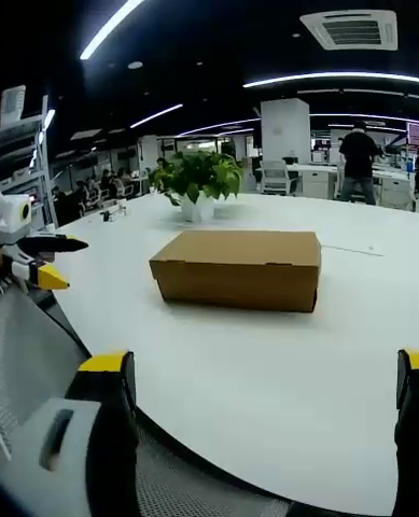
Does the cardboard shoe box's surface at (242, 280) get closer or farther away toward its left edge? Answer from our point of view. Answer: farther away
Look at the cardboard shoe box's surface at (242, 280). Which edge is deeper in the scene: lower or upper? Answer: lower
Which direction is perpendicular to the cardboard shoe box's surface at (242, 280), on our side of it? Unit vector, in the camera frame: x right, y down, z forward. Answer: [-0.36, 0.47, -0.80]
